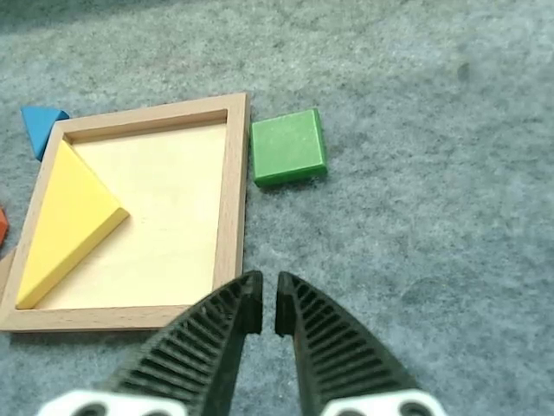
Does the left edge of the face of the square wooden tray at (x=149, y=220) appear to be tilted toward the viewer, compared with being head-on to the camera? No.
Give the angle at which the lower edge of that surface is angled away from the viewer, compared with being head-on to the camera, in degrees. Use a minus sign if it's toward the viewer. -26
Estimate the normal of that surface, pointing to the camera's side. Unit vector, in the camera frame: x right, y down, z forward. x=-0.24, y=-0.40, z=-0.88
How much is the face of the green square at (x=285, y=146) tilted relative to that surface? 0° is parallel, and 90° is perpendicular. 2 deg.
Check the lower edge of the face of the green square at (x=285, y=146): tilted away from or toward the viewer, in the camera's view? Toward.
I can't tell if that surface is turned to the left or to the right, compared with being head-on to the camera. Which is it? Left.
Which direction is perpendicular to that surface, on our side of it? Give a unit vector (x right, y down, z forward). x=-0.27, y=-0.39, z=-0.88
